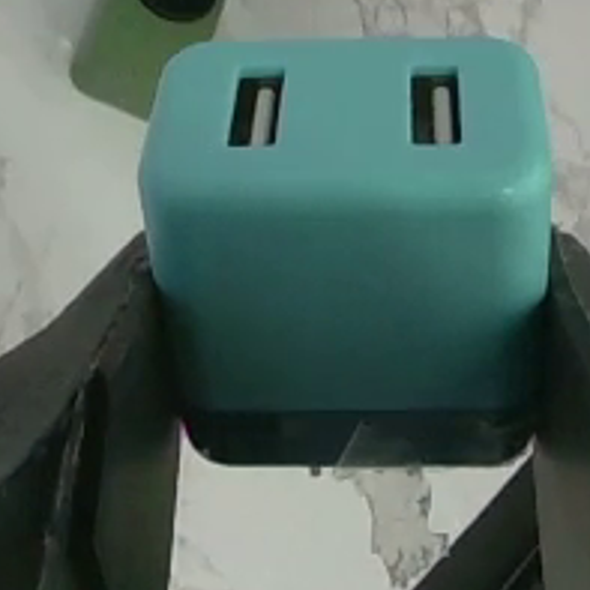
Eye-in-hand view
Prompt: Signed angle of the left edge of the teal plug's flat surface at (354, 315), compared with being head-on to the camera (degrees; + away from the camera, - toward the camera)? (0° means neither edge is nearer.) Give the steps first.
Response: Normal (right, down, forward): [-0.10, 0.69, -0.71]
Result: 5

